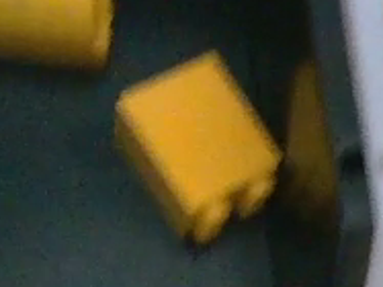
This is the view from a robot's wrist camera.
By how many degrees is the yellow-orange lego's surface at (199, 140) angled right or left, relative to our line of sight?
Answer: 7° right.
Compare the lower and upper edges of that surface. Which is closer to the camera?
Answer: Lower.
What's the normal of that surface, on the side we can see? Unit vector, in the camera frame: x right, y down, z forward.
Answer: [0.10, -0.35, -0.93]
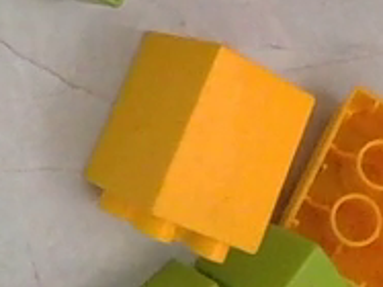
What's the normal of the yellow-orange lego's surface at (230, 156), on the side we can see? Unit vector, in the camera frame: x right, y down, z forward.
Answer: [0.49, 0.19, -0.85]
